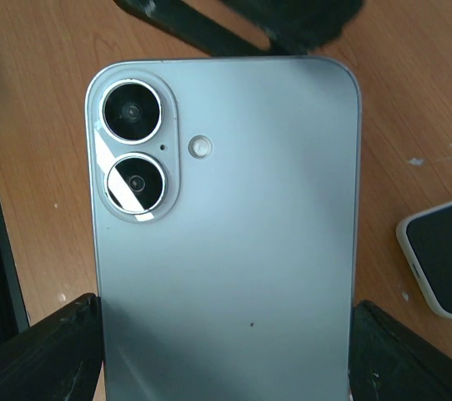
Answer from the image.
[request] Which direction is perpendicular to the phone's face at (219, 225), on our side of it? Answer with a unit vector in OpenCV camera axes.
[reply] [-0.01, 0.12, -0.99]
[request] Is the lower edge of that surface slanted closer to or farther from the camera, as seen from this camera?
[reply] farther
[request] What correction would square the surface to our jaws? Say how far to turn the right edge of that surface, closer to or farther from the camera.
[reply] 0 degrees
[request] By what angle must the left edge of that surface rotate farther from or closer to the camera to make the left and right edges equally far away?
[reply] turn it 2 degrees closer to the camera
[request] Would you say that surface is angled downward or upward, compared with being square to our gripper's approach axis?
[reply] up
